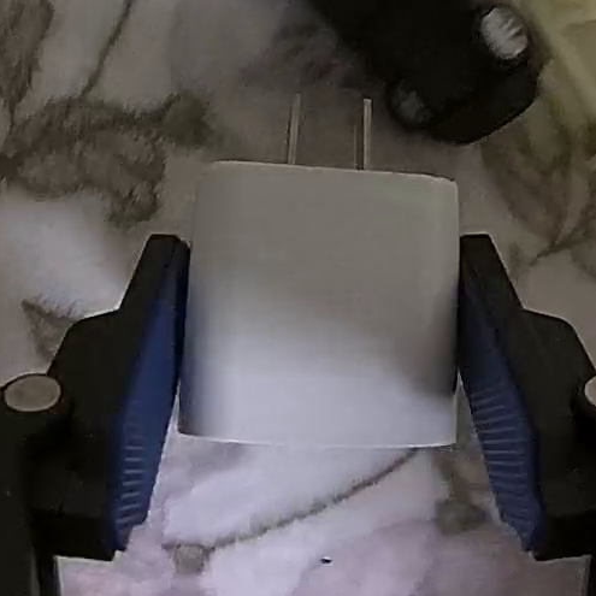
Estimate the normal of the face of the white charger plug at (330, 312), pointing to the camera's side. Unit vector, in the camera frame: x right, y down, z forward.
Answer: [0.09, 0.12, -0.99]
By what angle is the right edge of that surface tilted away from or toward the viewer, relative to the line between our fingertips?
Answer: 5 deg away
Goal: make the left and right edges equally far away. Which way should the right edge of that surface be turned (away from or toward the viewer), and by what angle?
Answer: Turn it 8 deg toward the viewer
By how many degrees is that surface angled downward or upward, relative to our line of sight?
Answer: 8 deg down
